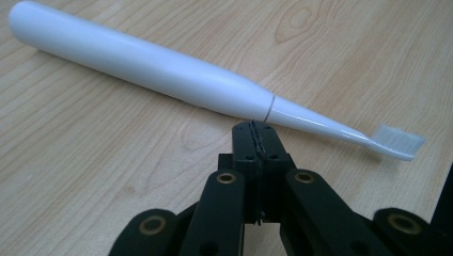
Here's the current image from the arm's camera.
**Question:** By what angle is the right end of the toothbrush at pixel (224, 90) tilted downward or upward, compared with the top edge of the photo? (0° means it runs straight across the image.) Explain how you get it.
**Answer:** Ends: right (416, 156); left (8, 15)
Result: down by 19°

